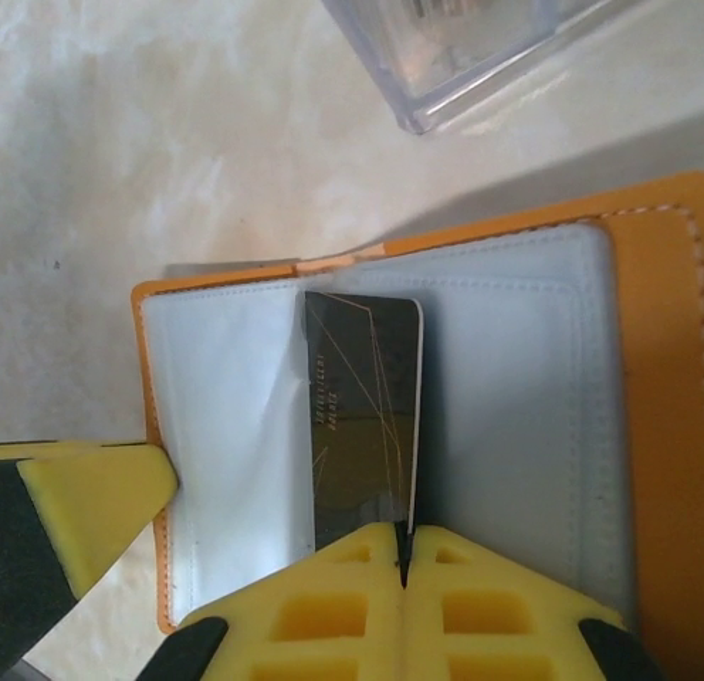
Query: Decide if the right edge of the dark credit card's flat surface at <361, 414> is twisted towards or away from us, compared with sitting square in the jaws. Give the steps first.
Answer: Normal (right, down, forward): x=-0.70, y=0.05, z=-0.71
Line between the fingertips: x=1.00, y=0.00, z=-0.09
Result: Towards
